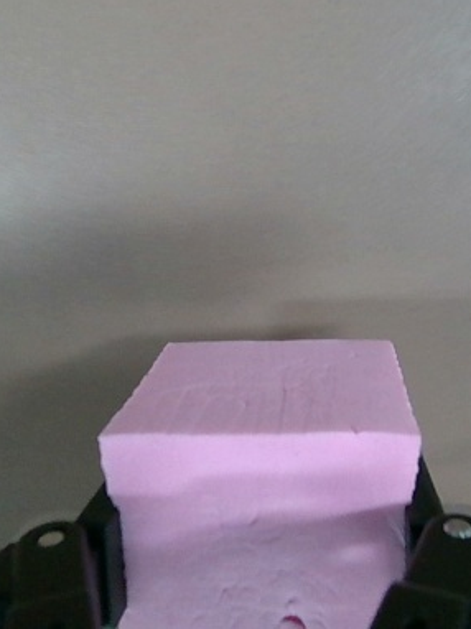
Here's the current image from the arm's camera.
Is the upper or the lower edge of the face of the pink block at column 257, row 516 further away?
lower
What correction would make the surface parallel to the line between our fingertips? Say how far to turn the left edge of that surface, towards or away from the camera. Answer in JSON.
{"turn": "none", "degrees": 0}
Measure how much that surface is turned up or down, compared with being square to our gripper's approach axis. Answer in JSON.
{"direction": "down", "degrees": 2}
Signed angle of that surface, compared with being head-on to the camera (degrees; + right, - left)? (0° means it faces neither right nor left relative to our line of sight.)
-5
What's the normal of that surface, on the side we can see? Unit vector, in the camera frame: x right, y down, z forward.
[-0.11, 0.26, -0.96]
